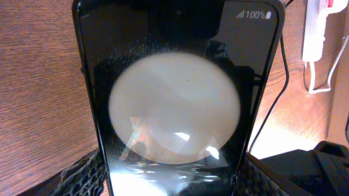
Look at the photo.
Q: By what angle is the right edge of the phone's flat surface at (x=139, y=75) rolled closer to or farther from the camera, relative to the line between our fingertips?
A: 0 degrees
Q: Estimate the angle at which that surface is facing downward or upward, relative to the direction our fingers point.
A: up by 3 degrees
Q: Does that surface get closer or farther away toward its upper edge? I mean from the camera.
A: closer
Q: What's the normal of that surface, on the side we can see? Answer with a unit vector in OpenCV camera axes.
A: [-0.01, 0.39, -0.92]
